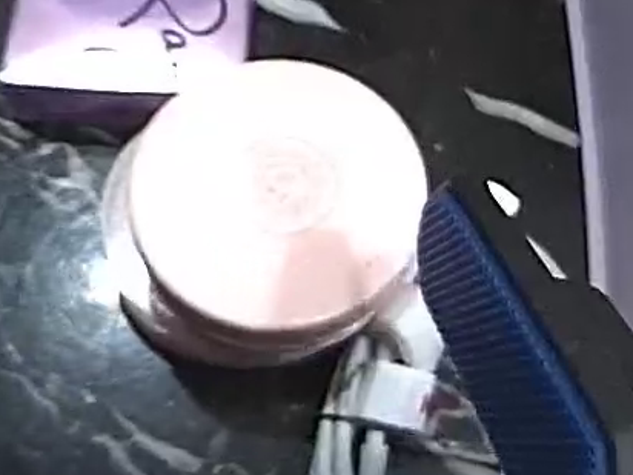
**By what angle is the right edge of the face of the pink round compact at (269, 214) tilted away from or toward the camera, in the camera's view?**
1 deg away from the camera

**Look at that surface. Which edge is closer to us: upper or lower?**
the lower edge

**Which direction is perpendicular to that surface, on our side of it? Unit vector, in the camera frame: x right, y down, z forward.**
x=0.06, y=-0.37, z=-0.93

